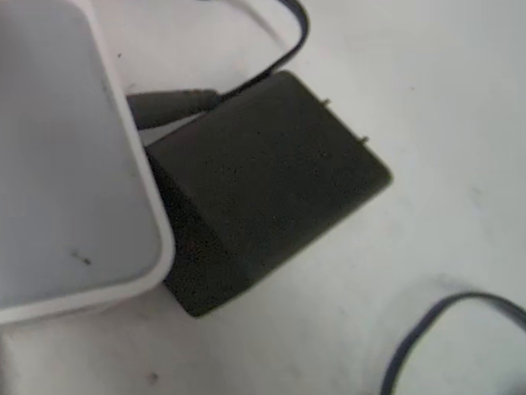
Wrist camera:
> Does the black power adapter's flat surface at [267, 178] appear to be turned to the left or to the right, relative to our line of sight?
Right.
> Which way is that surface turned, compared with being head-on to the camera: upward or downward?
Up.
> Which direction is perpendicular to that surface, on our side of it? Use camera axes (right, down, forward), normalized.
x=0.57, y=-0.40, z=-0.72
